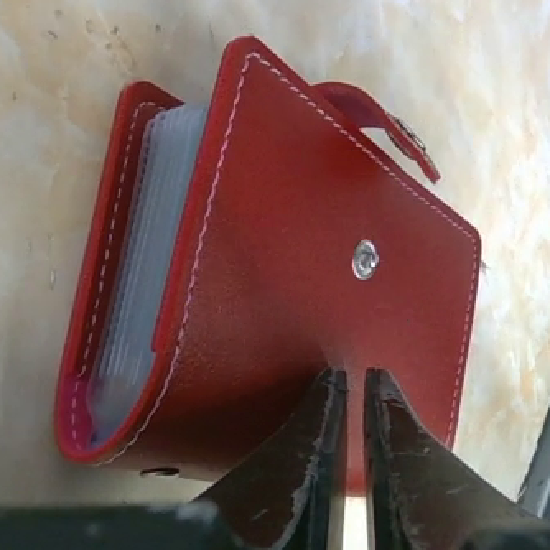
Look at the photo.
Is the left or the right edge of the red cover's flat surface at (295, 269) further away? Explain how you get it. Normal (right, down, forward): x=0.73, y=0.01, z=-0.69
Result: Right.
